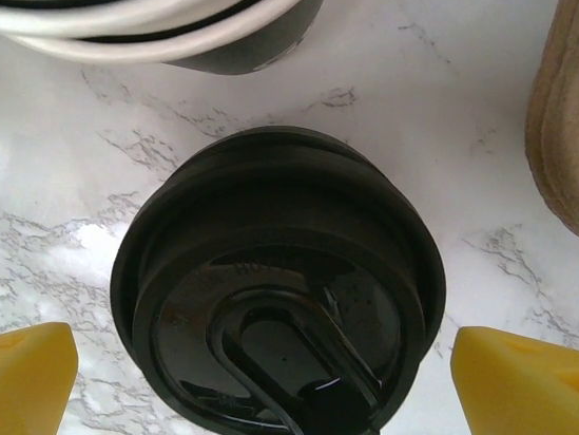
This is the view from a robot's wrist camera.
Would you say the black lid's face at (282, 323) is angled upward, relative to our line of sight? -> No.
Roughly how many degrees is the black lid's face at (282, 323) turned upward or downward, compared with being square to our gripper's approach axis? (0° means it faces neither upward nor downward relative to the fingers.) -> 5° up.
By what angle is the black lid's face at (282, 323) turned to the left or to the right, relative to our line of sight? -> 1° right.
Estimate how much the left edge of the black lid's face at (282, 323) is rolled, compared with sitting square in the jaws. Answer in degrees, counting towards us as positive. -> -1
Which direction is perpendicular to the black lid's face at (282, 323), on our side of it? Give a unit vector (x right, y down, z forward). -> (0.04, 0.40, -0.91)
